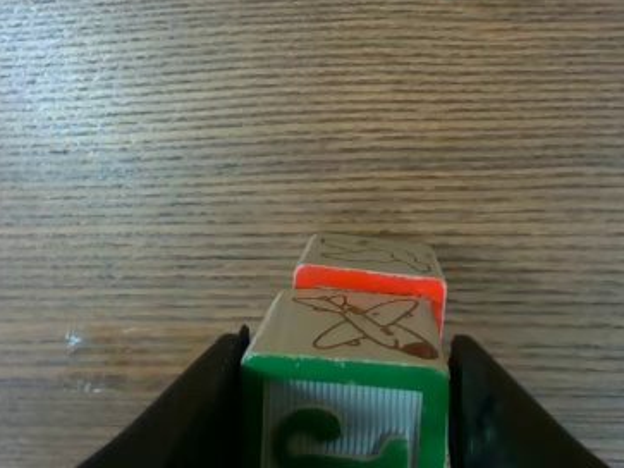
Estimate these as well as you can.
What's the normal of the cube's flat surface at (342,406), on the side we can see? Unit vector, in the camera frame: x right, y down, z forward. x=-0.07, y=0.25, z=-0.97
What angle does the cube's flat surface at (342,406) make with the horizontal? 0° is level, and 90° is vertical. 4°.
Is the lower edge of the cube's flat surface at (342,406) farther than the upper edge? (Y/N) Y
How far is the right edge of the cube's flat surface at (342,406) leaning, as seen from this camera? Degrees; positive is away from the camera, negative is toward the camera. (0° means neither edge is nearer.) -1
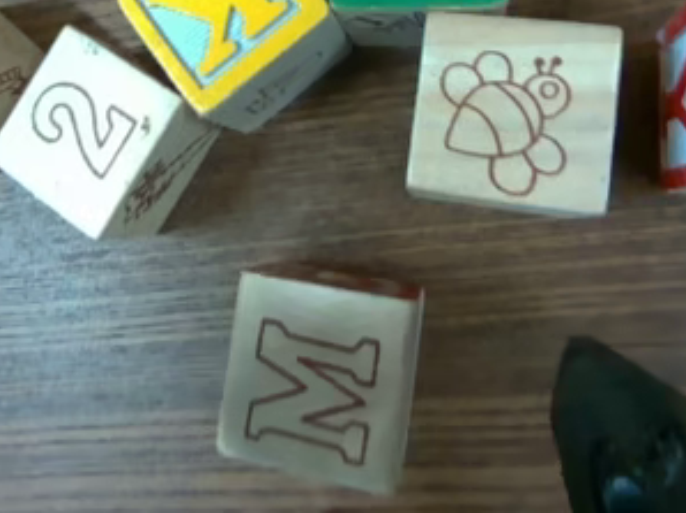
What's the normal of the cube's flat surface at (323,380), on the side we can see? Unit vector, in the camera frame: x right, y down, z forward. x=-0.14, y=0.05, z=-0.99
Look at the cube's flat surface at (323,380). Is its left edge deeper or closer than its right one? Deeper.
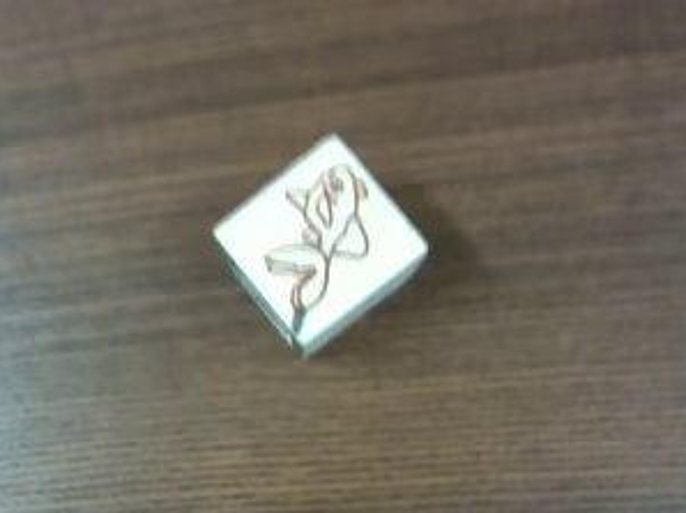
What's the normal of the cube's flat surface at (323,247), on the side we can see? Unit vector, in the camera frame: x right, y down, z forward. x=0.04, y=-0.22, z=-0.97
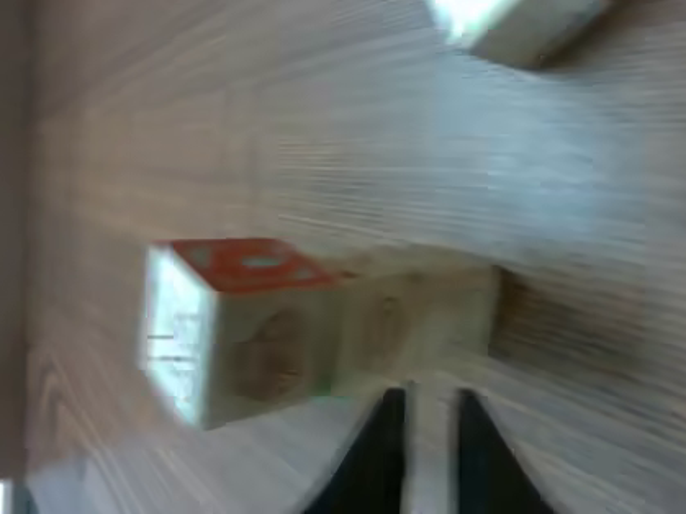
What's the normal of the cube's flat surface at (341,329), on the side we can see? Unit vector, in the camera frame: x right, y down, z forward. x=0.60, y=0.22, z=-0.76
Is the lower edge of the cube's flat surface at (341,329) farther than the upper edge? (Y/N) Y
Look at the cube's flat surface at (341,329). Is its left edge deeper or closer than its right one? Closer.
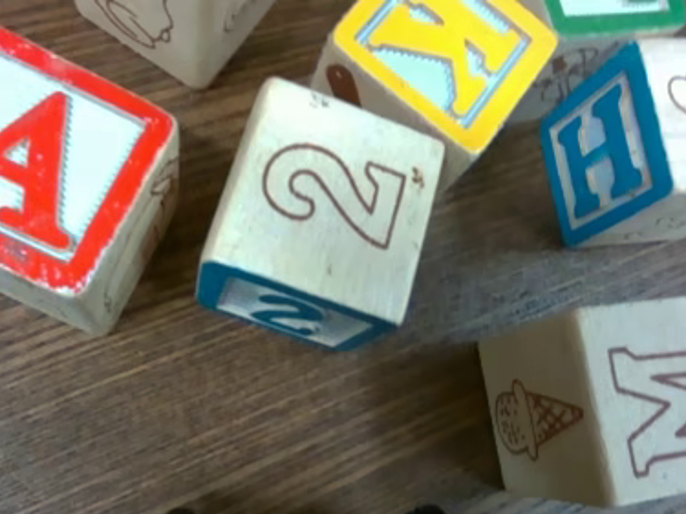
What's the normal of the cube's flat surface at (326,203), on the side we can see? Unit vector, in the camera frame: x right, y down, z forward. x=0.28, y=-0.27, z=-0.92
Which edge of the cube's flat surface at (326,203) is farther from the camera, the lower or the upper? Upper.
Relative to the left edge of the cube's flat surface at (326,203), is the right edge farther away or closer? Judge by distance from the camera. Farther away.
